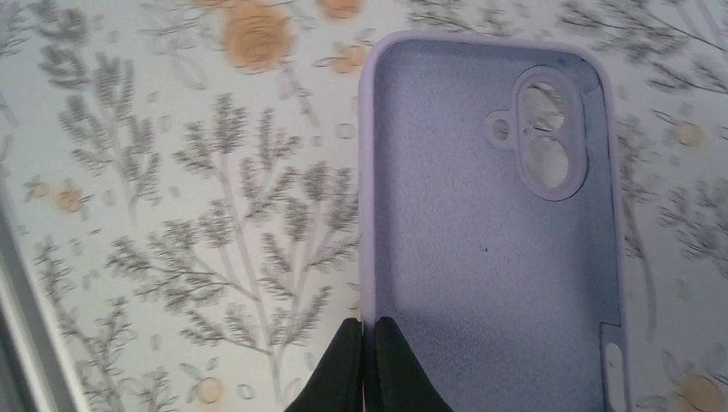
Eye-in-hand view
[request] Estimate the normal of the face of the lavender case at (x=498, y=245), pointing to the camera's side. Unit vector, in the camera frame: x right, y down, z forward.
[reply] (0.11, -0.17, -0.98)
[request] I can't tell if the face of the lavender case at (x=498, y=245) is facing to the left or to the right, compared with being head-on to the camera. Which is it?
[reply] to the right
